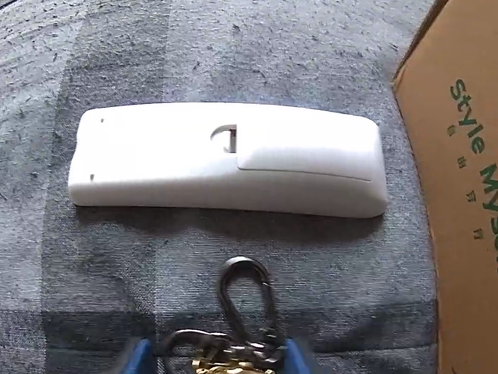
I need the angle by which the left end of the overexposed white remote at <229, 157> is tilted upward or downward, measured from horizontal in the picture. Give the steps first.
Ends: left <67, 160>; right <390, 174>
Result: 2 deg up
